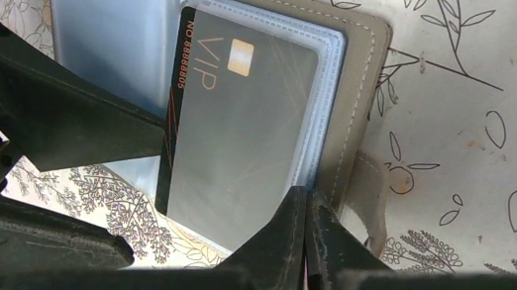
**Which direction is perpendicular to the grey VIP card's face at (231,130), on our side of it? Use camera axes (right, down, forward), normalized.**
(-0.51, 0.27, -0.81)

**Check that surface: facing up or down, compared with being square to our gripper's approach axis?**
up

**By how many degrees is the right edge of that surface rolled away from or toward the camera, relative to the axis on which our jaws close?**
24° toward

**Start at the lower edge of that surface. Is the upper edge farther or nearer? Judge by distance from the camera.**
nearer

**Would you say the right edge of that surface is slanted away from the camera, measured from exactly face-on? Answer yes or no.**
no

